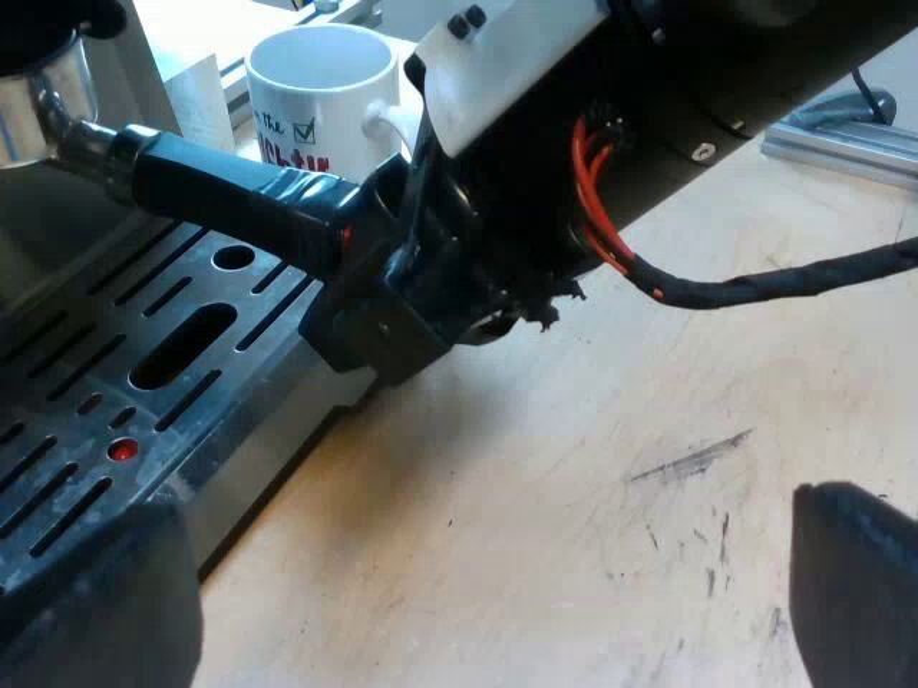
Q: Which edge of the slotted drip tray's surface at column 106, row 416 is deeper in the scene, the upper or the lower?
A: The upper edge.
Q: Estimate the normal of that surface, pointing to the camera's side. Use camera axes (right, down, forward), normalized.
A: [0.01, -0.73, -0.69]
